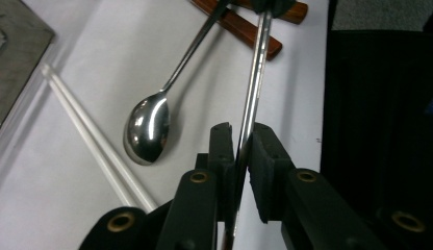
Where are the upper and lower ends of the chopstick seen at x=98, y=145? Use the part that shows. x=43, y=64 and x=146, y=215
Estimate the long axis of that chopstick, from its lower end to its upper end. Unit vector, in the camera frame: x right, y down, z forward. [-0.65, -0.68, 0.33]
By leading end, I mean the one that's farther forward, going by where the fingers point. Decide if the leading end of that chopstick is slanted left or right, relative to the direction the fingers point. Left
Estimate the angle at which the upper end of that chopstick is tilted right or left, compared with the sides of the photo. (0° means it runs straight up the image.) 34° left
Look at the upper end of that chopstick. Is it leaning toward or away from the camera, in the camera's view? Away
